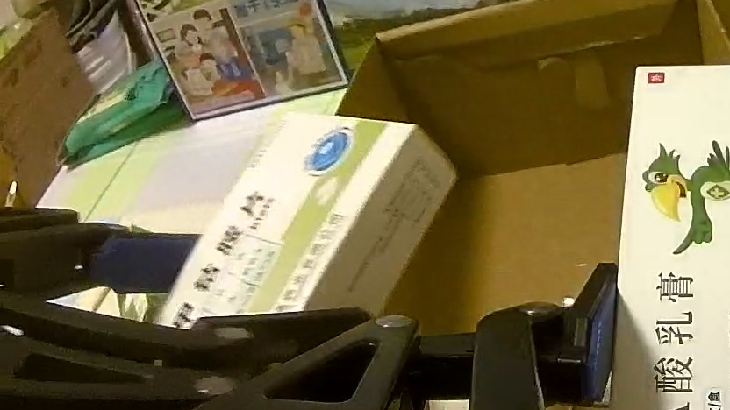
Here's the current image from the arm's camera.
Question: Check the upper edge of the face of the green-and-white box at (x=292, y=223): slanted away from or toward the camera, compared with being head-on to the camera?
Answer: away

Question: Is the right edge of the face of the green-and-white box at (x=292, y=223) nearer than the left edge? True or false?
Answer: true

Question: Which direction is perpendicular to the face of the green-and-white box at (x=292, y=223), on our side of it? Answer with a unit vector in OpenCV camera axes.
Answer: x=-0.57, y=-0.57, z=-0.59

